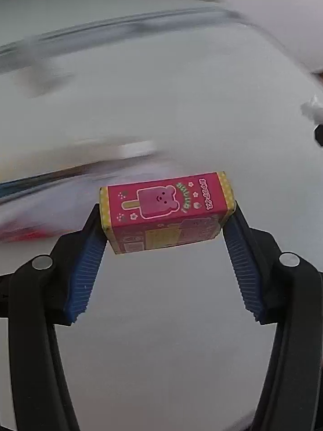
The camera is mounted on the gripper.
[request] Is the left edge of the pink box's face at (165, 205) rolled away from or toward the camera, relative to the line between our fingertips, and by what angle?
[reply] 2° toward.
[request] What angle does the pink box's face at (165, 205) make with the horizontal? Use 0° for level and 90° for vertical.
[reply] 6°.
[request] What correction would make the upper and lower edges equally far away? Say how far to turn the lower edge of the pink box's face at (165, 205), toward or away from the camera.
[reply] Turn it 24° away from the camera.
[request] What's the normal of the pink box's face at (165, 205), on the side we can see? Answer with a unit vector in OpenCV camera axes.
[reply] x=0.04, y=-0.38, z=-0.92
